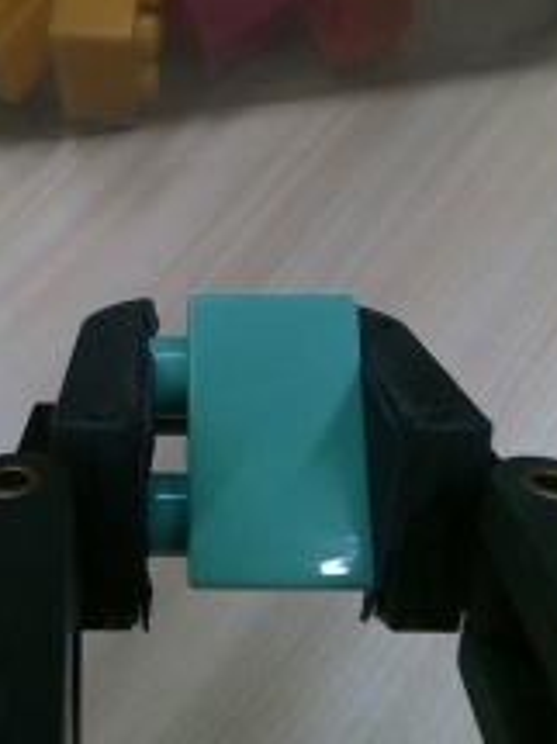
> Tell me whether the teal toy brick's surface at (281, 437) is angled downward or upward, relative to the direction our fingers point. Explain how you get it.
Normal (right, down, forward): [0.07, -0.37, -0.93]
Fingers: [-0.13, -0.35, 0.93]
Result: Upward.
